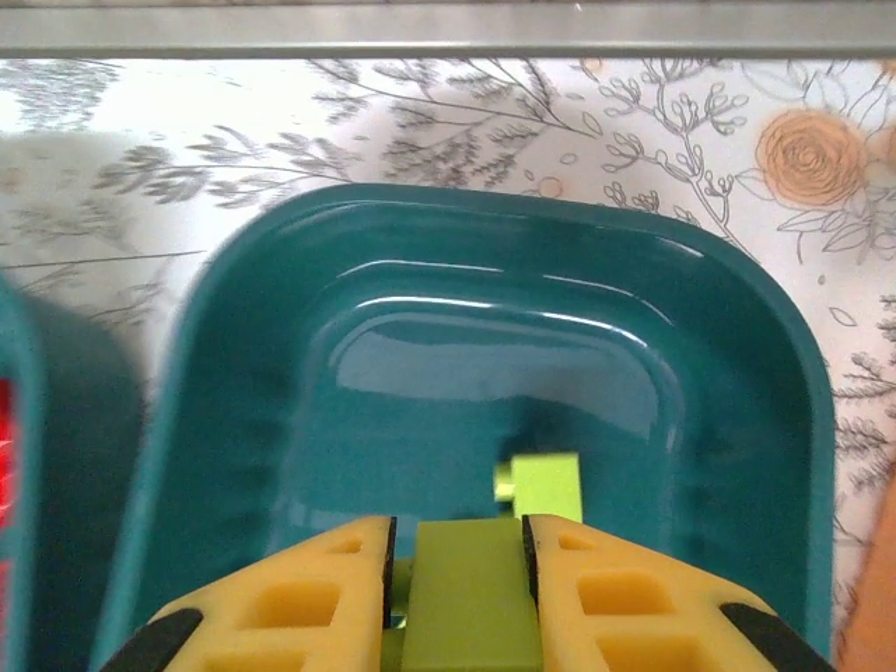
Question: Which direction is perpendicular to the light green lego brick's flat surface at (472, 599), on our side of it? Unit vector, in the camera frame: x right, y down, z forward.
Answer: x=-0.14, y=-0.94, z=-0.32

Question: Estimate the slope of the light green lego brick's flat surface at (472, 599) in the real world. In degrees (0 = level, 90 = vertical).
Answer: 60 degrees

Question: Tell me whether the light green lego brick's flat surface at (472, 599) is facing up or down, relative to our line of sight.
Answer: up

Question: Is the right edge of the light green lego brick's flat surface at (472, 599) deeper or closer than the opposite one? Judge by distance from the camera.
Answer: closer

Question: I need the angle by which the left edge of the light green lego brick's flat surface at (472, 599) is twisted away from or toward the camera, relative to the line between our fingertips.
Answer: away by 7 degrees

